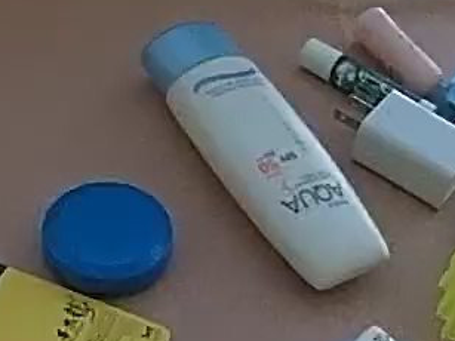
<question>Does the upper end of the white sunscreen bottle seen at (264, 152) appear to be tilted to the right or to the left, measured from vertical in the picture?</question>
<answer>To the left.</answer>
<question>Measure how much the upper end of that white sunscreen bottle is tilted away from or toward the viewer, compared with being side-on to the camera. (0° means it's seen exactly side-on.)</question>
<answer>Away from the viewer by 32°.</answer>
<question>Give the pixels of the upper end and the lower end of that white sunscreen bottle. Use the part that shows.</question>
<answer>(168, 26) and (356, 281)</answer>
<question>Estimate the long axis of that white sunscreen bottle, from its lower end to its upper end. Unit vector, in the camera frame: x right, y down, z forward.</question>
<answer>x=-0.49, y=-0.70, z=0.52</answer>
